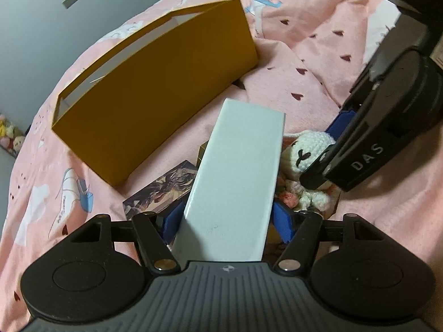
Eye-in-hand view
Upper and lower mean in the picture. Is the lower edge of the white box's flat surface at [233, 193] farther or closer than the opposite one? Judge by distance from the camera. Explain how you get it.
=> Normal (right, down, forward): x=0.03, y=-0.43, z=-0.90
Result: Closer.
